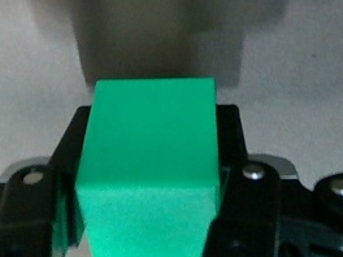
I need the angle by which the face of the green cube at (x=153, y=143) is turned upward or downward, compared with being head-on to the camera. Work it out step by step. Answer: Normal (right, down, forward): [-0.03, -0.68, -0.74]
Result: 41° up
